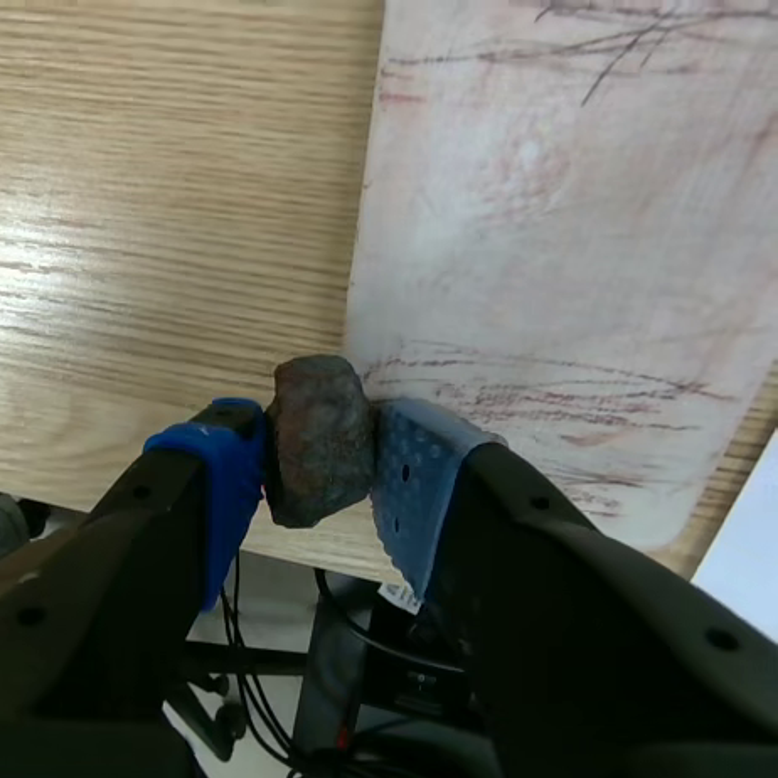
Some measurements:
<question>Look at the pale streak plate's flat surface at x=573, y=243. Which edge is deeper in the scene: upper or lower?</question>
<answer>lower</answer>
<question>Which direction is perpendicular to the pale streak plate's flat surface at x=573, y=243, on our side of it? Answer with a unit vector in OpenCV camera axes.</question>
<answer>(-0.03, 0.49, -0.87)</answer>
